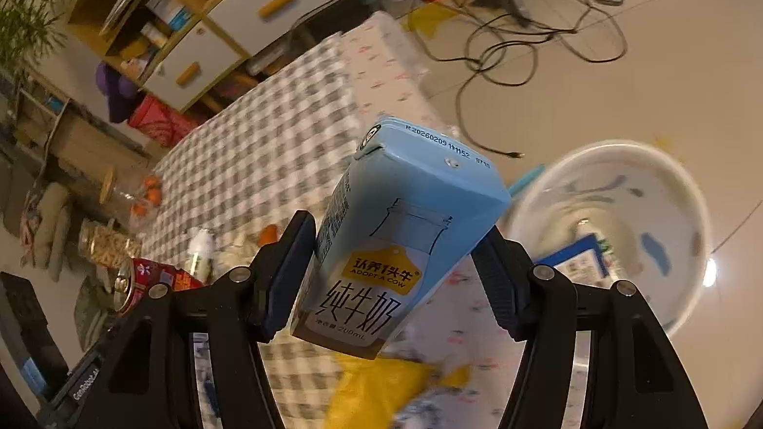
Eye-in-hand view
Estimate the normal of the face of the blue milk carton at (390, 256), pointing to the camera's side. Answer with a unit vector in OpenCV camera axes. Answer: x=-0.07, y=0.54, z=-0.84
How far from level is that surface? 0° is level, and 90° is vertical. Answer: 51 degrees.
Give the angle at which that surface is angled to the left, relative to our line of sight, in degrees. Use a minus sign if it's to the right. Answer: 3
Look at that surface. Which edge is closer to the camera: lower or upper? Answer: Upper.
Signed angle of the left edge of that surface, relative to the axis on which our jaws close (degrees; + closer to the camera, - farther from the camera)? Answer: -2
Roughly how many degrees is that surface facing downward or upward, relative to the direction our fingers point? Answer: 4 degrees down.
